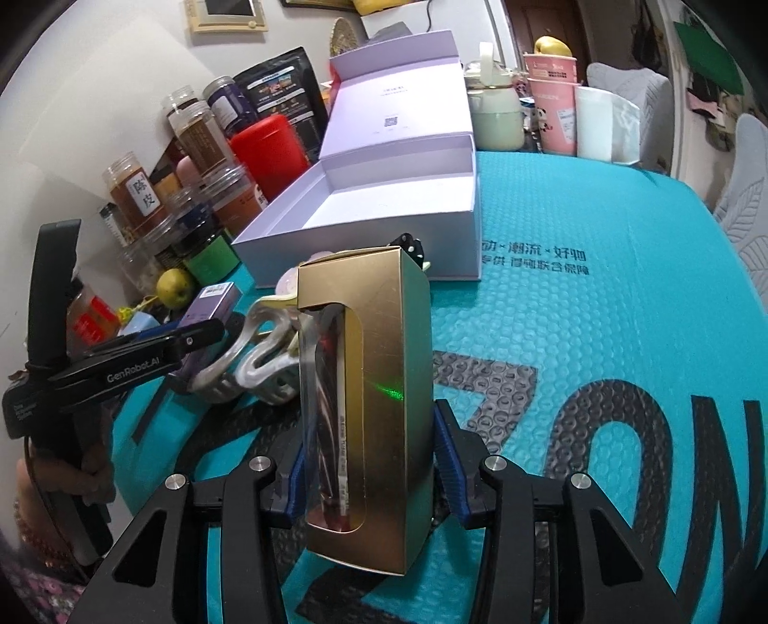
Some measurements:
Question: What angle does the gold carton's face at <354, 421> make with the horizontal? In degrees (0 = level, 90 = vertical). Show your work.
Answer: Normal (right, down, forward): x=-0.25, y=-0.21, z=-0.95
Up: x=-0.25, y=-0.67, z=-0.70
Result: 31°

